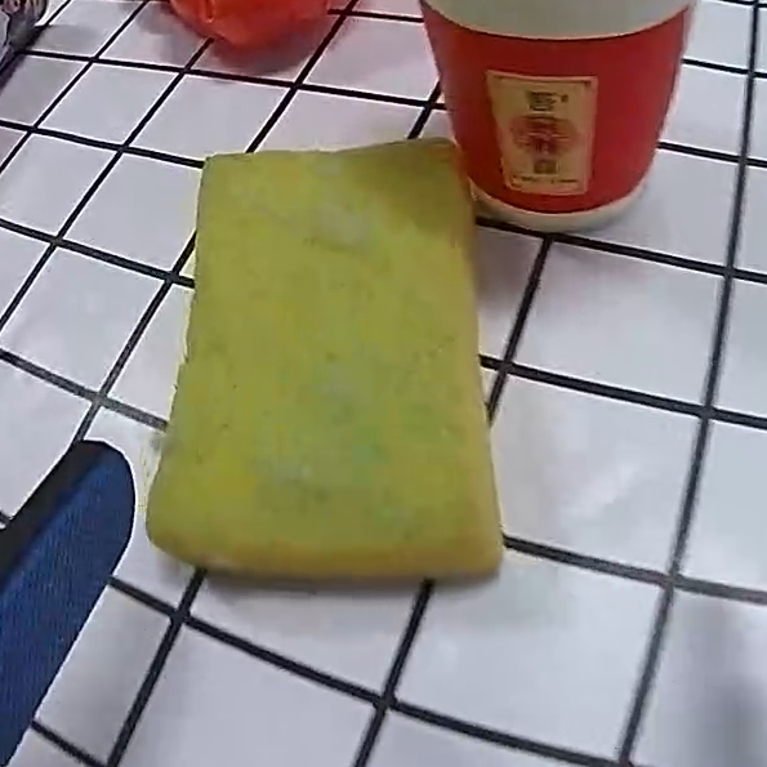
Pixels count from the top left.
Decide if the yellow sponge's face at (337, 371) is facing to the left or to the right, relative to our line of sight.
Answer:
Left.
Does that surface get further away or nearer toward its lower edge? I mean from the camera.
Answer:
Nearer.
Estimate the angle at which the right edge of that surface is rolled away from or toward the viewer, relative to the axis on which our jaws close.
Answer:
Toward by 4 degrees.
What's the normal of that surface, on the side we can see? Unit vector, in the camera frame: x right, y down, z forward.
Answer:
x=-0.15, y=-0.45, z=-0.88
